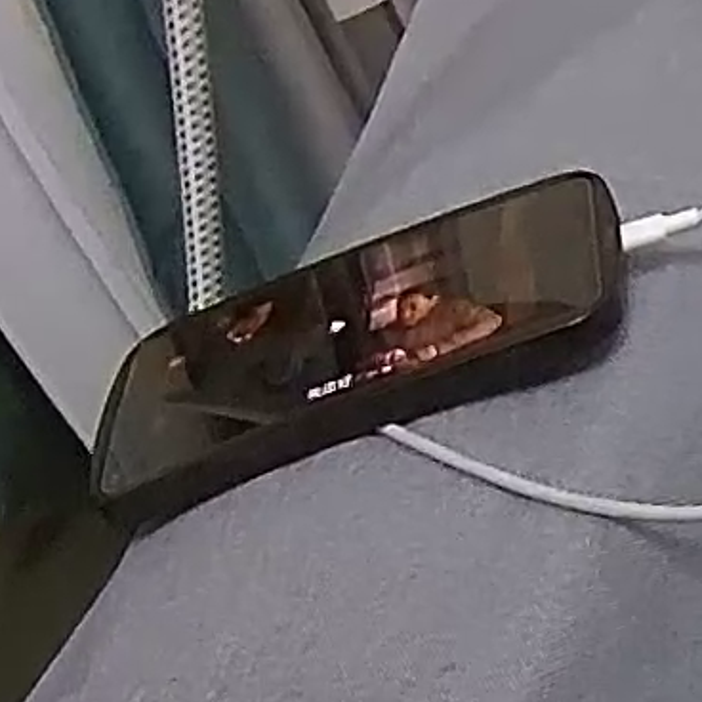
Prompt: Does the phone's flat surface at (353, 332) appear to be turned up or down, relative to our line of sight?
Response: up

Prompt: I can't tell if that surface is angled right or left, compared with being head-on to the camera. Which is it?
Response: left

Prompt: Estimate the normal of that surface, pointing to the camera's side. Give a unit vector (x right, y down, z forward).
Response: x=-0.42, y=-0.74, z=-0.53

